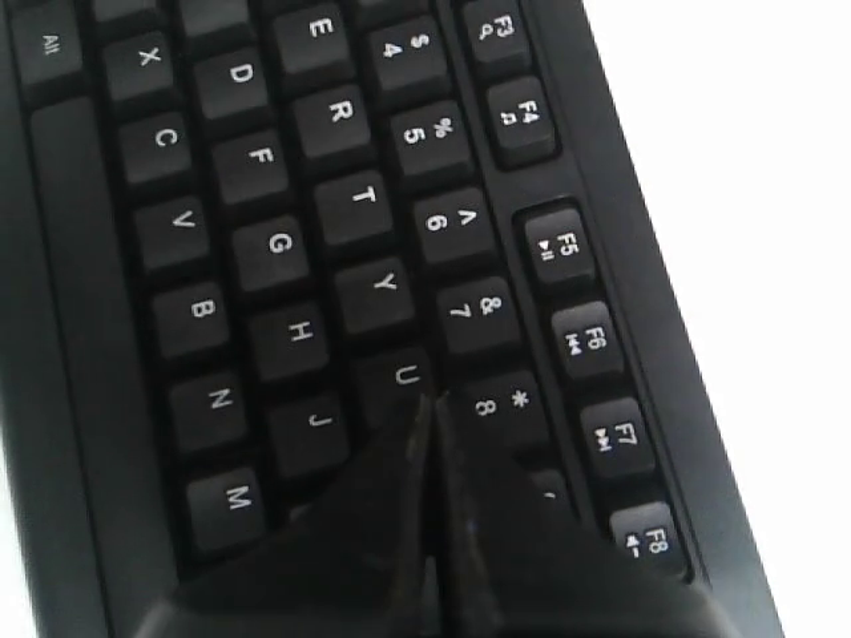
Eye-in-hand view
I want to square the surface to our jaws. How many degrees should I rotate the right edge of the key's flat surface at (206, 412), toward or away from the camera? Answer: turn it 6° away from the camera
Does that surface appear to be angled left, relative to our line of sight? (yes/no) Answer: yes
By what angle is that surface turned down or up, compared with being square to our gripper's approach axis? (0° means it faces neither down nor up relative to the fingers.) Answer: 28° up
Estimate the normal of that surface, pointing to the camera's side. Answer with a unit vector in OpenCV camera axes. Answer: [-0.09, -0.09, -0.99]
